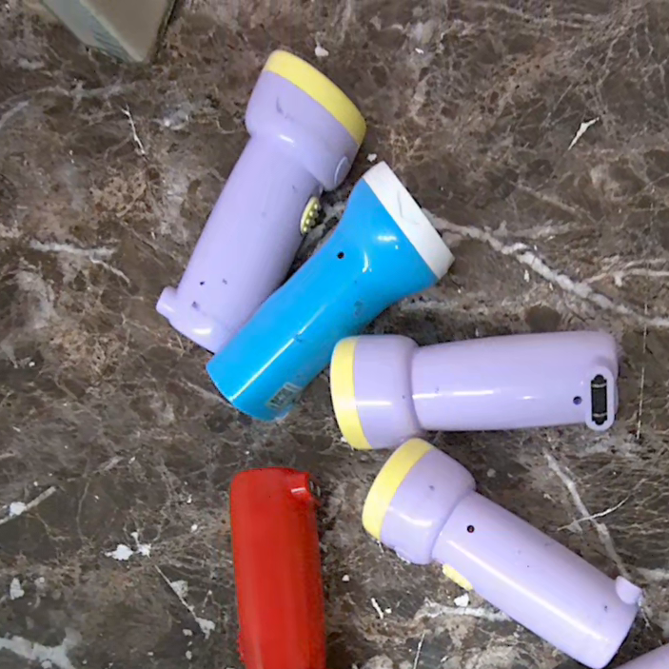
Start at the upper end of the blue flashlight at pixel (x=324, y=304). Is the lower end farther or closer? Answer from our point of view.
farther

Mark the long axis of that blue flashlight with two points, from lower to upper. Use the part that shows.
(x=231, y=403) and (x=418, y=205)

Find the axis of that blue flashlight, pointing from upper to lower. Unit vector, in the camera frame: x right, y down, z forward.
[-0.70, 0.68, 0.23]

